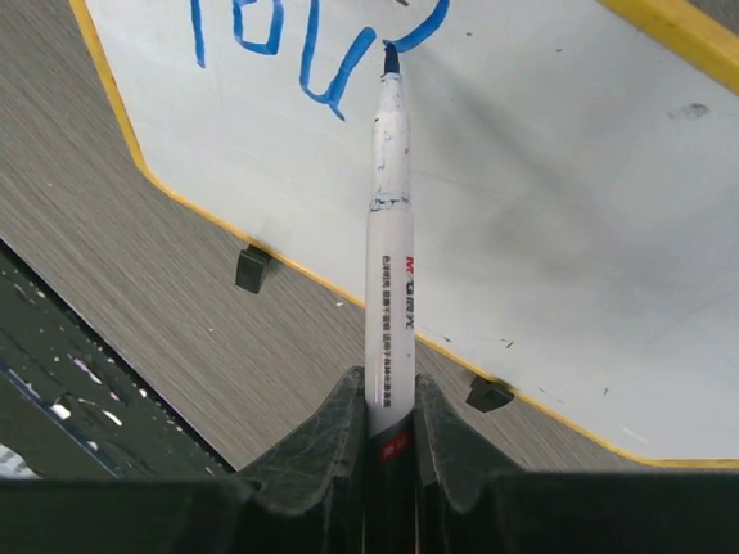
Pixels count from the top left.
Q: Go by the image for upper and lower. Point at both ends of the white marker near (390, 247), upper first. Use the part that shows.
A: (390, 45) and (390, 435)
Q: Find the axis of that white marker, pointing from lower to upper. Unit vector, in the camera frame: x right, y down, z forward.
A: [0.00, -0.99, 0.10]
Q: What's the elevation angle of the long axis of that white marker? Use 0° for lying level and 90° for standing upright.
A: 22°
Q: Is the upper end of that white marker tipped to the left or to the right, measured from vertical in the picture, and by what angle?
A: 0°
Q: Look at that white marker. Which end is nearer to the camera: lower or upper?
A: lower
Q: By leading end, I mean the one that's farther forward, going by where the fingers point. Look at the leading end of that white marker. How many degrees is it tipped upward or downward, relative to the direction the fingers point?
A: 38° up
